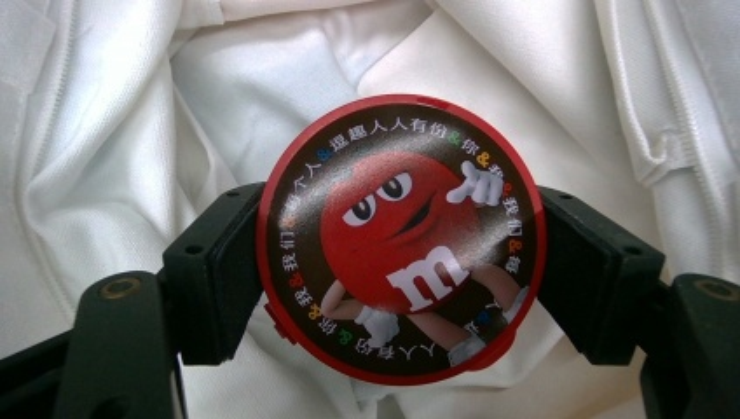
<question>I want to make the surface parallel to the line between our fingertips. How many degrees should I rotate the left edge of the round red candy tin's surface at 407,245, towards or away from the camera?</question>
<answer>turn it away from the camera by 2 degrees</answer>
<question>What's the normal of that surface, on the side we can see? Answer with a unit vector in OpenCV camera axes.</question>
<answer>(0.03, -0.11, -0.99)</answer>
